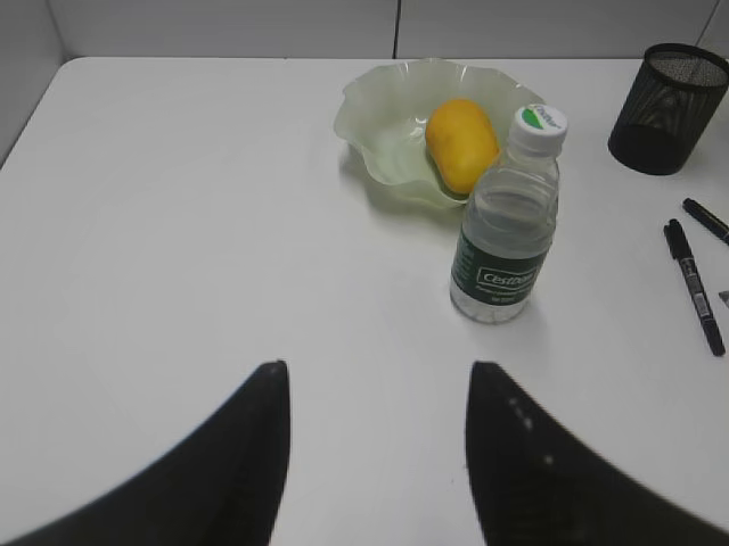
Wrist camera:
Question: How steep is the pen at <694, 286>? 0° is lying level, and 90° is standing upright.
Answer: 1°

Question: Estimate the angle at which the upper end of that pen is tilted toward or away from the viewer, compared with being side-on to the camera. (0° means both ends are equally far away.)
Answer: away by 36°

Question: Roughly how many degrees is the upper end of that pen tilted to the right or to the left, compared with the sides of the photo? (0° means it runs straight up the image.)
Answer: left by 20°

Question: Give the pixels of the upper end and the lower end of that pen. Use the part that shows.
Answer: <670, 220> and <720, 355>

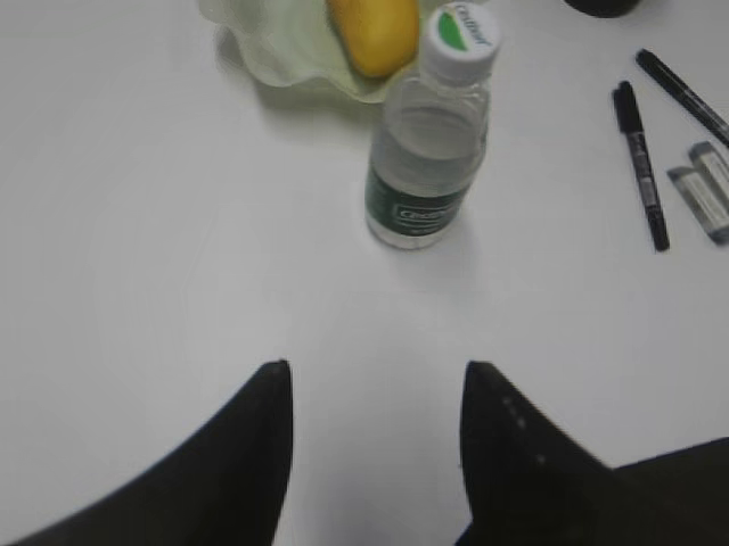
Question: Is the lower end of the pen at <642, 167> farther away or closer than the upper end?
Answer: closer

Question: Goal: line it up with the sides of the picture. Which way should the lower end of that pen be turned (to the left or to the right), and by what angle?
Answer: turn it left by 14°

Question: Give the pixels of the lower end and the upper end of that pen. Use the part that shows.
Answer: <663, 250> and <620, 82>

